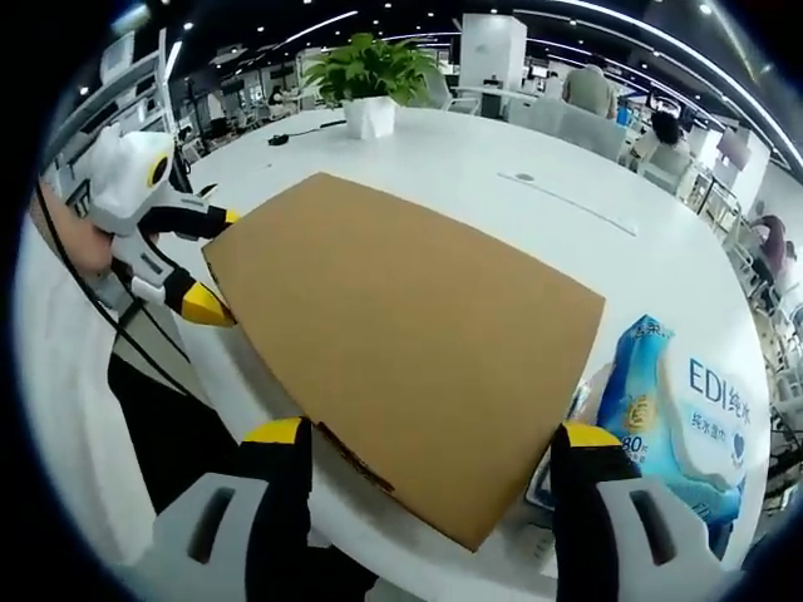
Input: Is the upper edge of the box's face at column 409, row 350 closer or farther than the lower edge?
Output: Farther
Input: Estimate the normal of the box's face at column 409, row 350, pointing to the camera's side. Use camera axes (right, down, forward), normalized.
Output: [-0.08, -0.62, -0.78]
